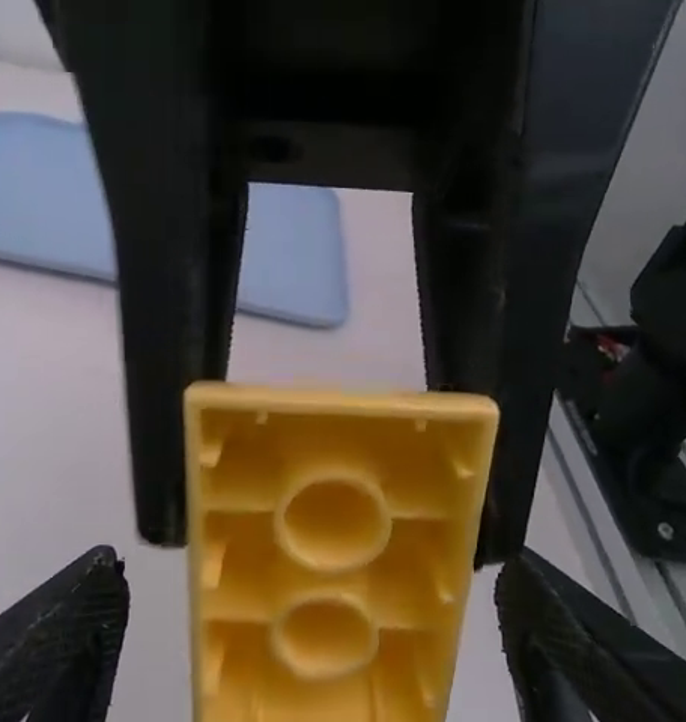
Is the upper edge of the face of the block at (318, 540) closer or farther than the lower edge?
closer

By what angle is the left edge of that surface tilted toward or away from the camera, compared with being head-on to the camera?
0 degrees

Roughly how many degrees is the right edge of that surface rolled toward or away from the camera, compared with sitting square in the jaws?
1 degree toward

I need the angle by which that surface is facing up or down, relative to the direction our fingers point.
7 degrees up

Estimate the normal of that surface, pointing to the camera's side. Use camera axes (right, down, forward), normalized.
(0.04, 0.32, -0.95)

